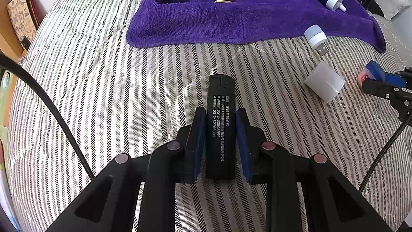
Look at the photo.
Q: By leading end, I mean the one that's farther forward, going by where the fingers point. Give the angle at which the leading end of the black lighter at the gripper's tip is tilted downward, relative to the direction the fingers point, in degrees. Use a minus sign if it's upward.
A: -48
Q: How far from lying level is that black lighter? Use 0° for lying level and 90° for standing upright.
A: 6 degrees
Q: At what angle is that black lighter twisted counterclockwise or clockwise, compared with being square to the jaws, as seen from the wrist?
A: clockwise by 1 degree
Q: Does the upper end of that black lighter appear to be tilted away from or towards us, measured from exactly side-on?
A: away from us
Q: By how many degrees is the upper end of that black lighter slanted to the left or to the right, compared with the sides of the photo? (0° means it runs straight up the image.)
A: to the right by 1 degree
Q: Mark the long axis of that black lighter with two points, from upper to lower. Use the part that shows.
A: (221,74) and (220,180)
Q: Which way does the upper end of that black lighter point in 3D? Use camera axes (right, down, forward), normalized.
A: x=0.04, y=-0.98, z=0.20
